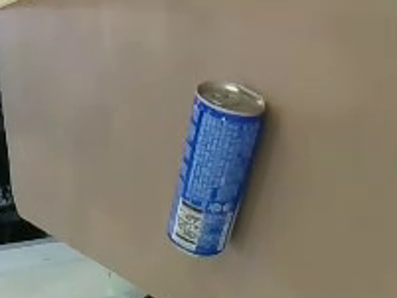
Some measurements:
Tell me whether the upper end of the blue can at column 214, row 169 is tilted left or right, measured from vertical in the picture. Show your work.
Ends: upper column 234, row 83; lower column 192, row 254
Result: Right.
